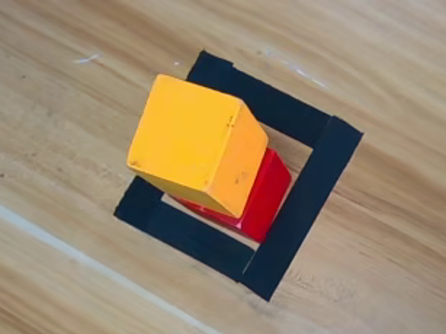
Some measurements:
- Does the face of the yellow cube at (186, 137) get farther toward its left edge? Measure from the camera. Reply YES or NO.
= YES
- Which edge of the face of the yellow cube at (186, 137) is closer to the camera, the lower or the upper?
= Lower
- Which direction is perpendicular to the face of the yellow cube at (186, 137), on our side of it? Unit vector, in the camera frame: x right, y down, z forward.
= [-0.40, -0.30, -0.87]
